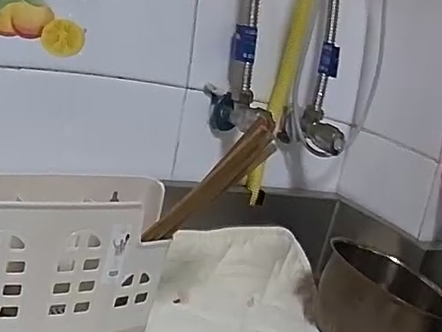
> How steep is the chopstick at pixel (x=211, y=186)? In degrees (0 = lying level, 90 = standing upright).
56 deg.
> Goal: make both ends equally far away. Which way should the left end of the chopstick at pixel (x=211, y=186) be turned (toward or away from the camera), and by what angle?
Turn it 14 deg toward the camera.
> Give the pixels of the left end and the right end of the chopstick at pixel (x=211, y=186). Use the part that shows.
(x=144, y=244) and (x=276, y=127)
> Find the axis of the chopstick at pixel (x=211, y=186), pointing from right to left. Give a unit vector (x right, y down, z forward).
x=-0.74, y=0.64, z=0.19
